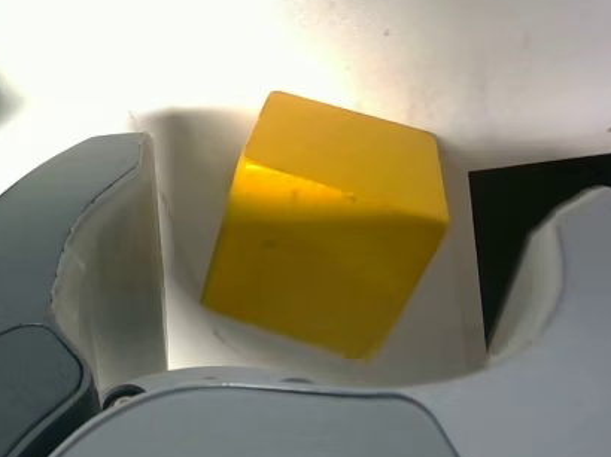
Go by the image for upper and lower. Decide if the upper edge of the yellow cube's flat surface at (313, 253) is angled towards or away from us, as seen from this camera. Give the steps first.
Normal (right, down, forward): (-0.09, 0.52, -0.85)
Result: Towards.
